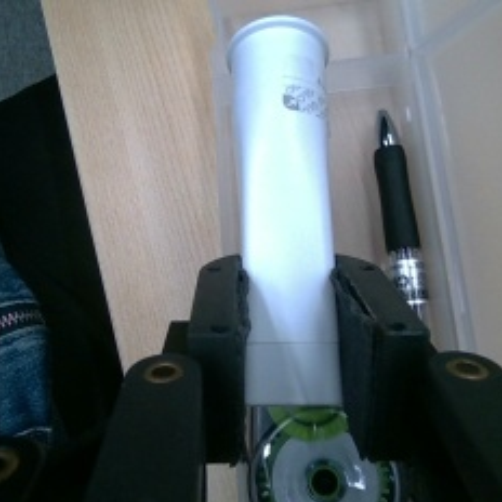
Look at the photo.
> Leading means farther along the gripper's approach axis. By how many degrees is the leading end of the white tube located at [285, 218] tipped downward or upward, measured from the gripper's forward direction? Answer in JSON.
{"direction": "up", "degrees": 62}
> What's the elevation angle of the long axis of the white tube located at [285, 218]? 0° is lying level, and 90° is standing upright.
1°
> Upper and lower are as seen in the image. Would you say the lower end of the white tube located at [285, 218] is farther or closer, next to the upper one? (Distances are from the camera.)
closer
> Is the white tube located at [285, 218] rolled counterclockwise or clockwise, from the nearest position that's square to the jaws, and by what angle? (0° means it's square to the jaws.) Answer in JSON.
{"direction": "CCW", "degrees": 3}
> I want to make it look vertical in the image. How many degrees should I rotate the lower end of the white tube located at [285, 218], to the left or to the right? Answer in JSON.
{"turn": "left", "degrees": 4}
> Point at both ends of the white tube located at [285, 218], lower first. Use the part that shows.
[298, 407] and [272, 17]
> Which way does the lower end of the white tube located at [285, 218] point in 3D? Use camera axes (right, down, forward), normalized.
(0.05, 0.98, -0.21)
